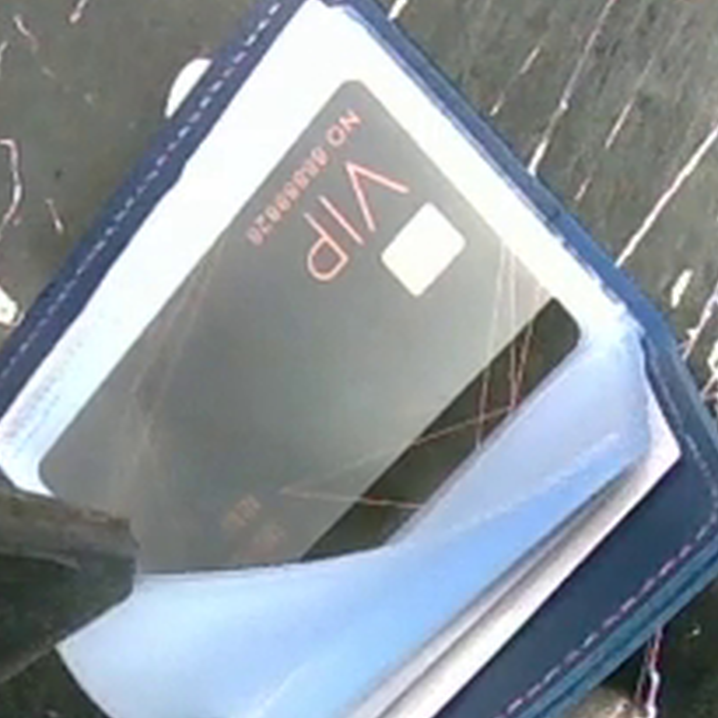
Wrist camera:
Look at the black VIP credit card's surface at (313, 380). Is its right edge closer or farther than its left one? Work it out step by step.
Normal (right, down, forward): [-0.36, -0.04, -0.93]
Result: Closer.
